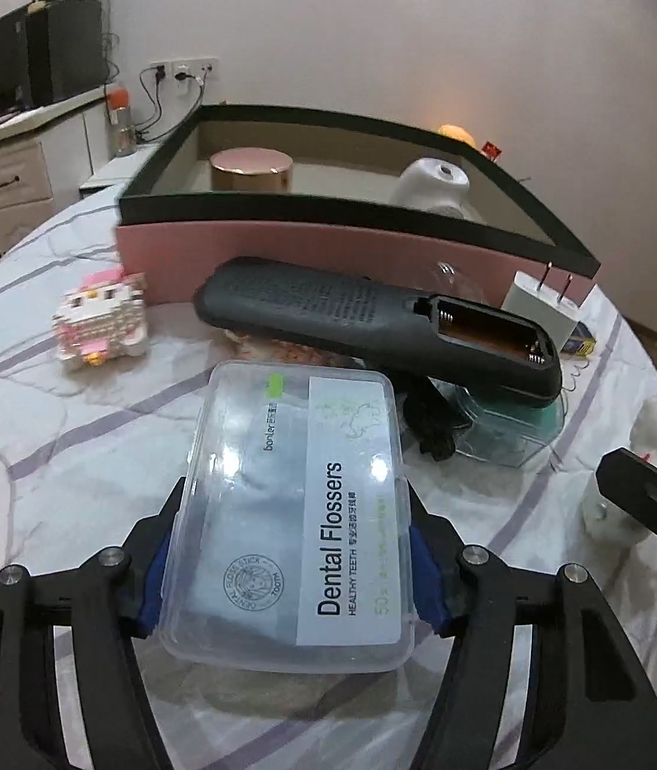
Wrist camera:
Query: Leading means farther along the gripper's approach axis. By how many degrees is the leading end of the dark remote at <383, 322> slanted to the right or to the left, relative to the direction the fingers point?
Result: Left by 74 degrees.
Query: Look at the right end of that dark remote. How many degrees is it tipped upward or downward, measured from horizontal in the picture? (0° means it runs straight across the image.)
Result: Down by 14 degrees.
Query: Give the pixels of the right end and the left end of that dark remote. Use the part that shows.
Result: <565, 375> and <195, 286>
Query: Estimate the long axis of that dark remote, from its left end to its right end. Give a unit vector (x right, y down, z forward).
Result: x=0.96, y=0.24, z=-0.11
